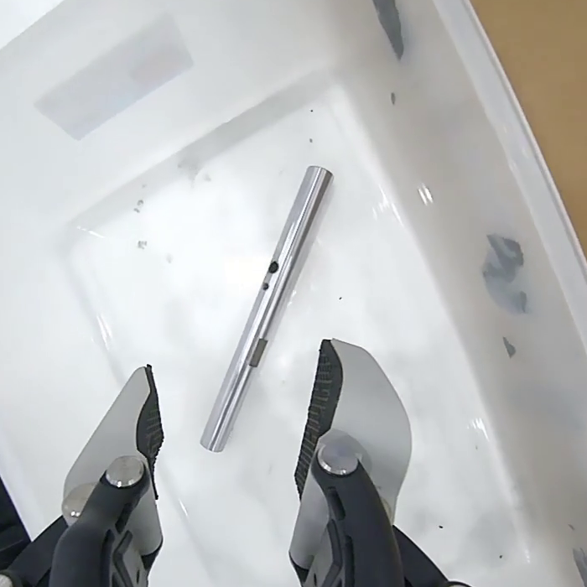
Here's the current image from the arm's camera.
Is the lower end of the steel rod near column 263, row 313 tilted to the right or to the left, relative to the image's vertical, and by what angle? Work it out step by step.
Ends: lower column 209, row 450; upper column 320, row 167
Result: 21° left.

